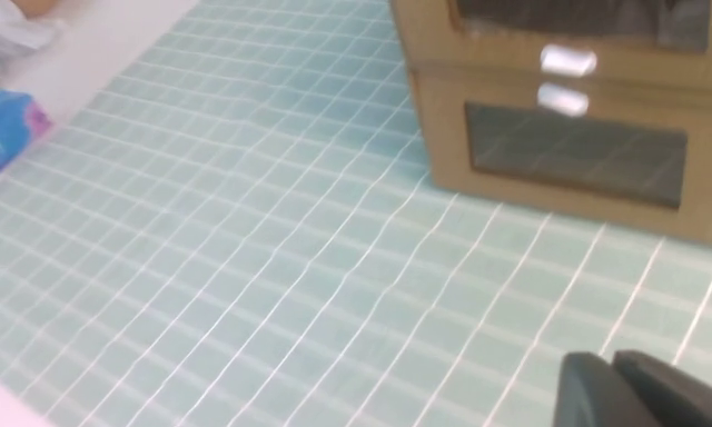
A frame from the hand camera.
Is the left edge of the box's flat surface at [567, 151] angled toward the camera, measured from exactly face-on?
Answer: nope
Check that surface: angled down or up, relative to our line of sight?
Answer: down
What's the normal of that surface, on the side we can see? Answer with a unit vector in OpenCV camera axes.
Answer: x=-0.54, y=0.68, z=-0.50
